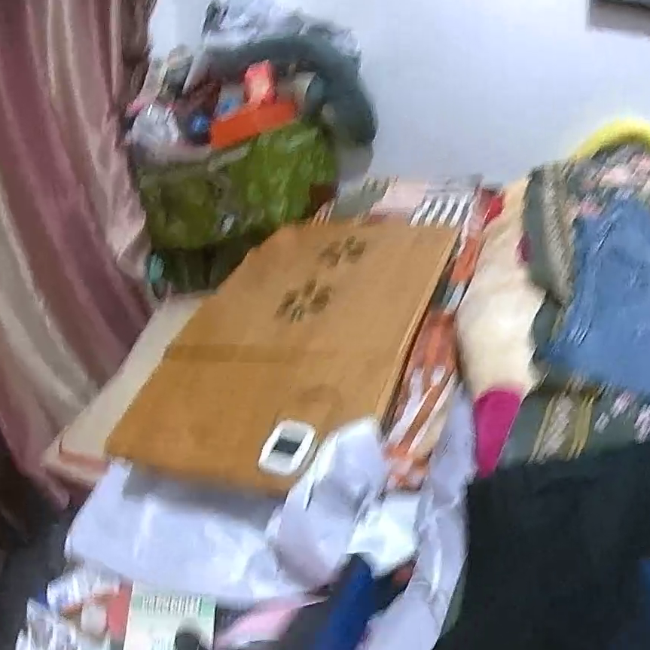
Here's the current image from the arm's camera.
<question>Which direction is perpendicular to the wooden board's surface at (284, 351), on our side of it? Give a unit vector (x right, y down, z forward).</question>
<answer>[-0.23, -0.81, -0.55]</answer>
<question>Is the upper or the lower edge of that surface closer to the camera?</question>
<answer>Lower</answer>
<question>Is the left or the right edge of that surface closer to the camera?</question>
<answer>Right</answer>
